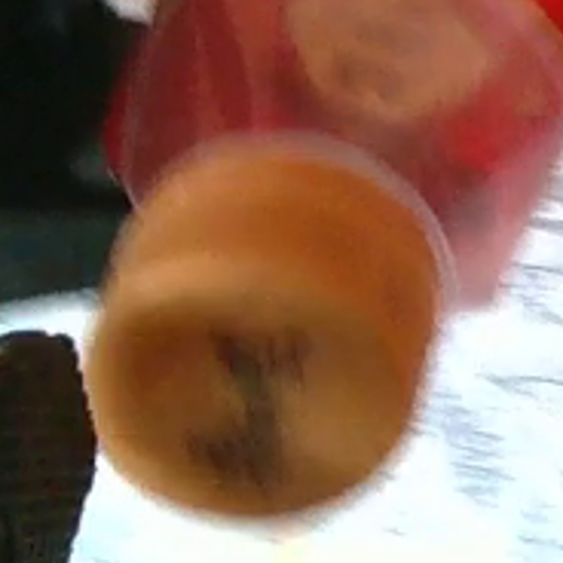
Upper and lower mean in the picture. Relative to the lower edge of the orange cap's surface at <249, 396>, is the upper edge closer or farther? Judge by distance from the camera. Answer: Closer
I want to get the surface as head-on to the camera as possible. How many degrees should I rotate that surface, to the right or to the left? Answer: Turn it to the right by 16 degrees
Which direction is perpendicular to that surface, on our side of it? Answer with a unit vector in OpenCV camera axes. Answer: x=-0.23, y=0.42, z=-0.88
